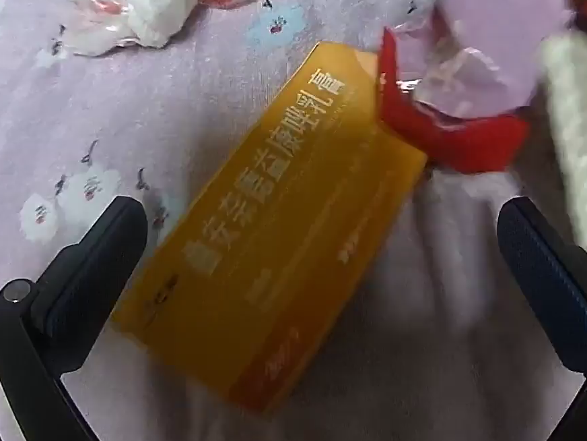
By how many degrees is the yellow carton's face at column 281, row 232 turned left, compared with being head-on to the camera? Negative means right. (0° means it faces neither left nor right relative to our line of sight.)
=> 4
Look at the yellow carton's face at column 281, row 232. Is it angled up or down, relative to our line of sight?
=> Up.
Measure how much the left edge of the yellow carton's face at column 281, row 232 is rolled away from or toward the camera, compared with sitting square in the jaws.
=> 0 deg.
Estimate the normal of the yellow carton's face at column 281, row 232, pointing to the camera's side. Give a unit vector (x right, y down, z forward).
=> (-0.05, -0.21, -0.98)
